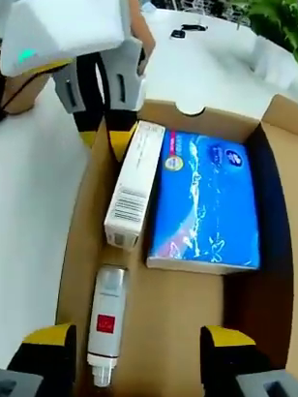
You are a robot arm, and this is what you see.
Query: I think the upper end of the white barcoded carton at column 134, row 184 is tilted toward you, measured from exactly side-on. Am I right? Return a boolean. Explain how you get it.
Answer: Ends: upper column 152, row 123; lower column 116, row 246
Axis, lower to upper (right, down, forward): (0.21, -0.85, 0.48)
Result: False
